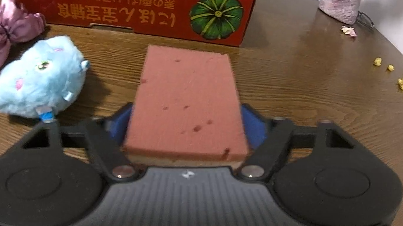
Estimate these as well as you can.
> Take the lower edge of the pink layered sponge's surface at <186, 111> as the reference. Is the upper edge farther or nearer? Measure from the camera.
Farther
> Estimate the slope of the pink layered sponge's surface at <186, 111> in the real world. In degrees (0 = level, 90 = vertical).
2 degrees
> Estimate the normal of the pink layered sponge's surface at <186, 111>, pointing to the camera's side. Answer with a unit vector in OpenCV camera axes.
x=0.14, y=-0.63, z=-0.76
